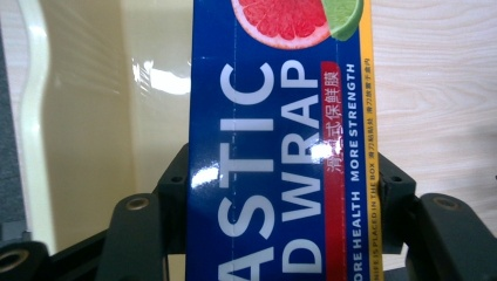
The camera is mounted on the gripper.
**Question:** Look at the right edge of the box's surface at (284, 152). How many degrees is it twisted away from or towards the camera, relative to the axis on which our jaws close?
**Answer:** towards by 1 degree

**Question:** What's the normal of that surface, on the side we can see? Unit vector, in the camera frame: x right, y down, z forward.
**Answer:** x=-0.01, y=-0.08, z=-1.00

